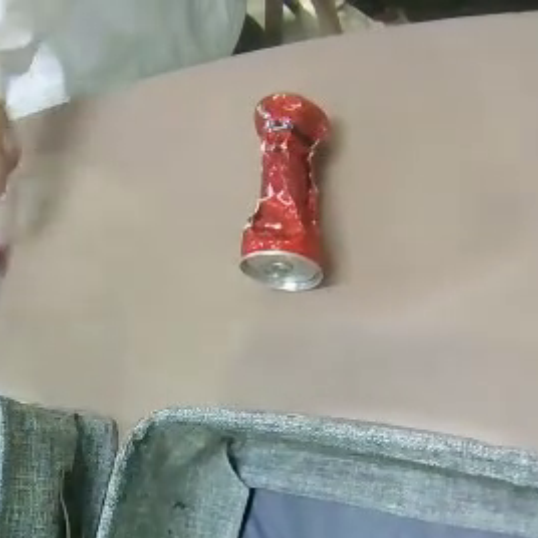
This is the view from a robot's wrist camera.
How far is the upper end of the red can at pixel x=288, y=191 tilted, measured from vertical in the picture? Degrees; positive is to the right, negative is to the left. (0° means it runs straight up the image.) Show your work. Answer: Ends: upper x=293, y=94; lower x=279, y=288
Result: 4
